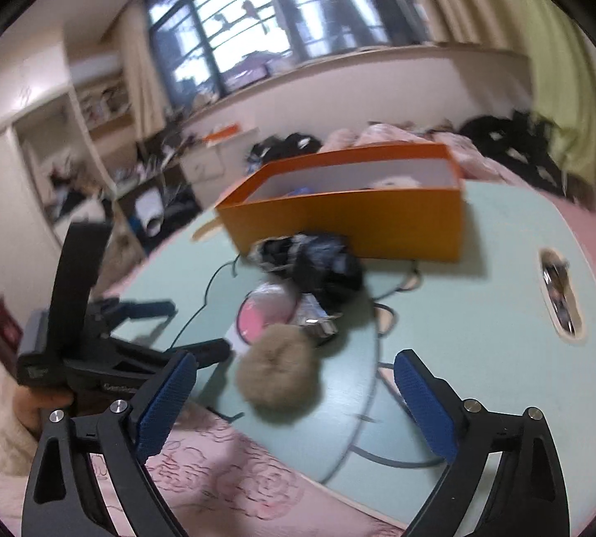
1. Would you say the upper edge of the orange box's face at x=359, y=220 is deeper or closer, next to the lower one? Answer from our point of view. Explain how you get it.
Normal (right, down, forward): (-0.38, 0.68, -0.63)
Result: Closer.
